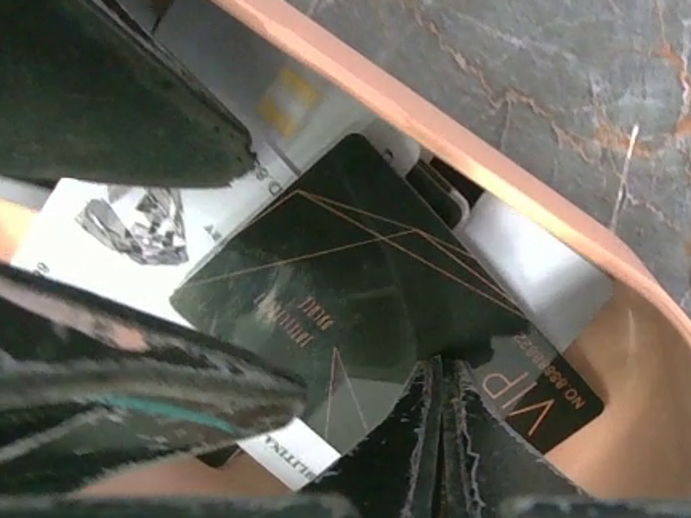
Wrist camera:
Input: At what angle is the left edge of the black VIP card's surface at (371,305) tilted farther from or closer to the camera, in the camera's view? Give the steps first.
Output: Normal (right, down, forward): (-0.16, 0.22, -0.96)
Result: 7 degrees farther
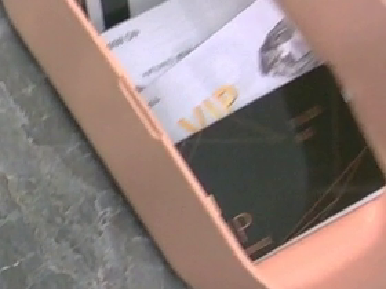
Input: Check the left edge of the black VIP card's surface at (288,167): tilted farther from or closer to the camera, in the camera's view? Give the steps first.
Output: Normal (right, down, forward): (0.61, -0.18, -0.77)
Result: closer
